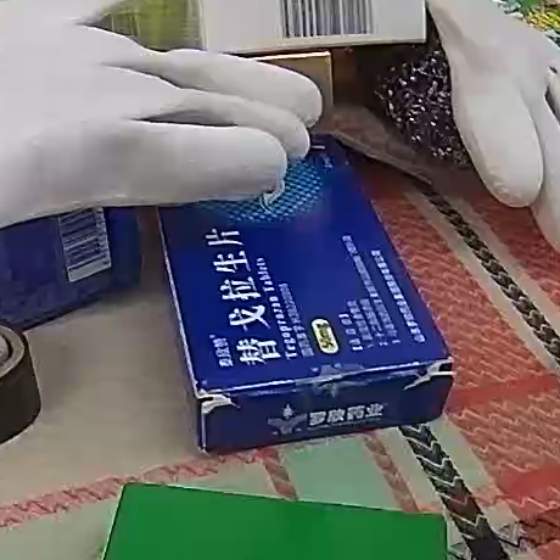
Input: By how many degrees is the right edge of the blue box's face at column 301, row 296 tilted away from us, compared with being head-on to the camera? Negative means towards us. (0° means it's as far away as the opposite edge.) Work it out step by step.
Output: Normal (right, down, forward): (0.04, -0.79, -0.62)
Result: 5
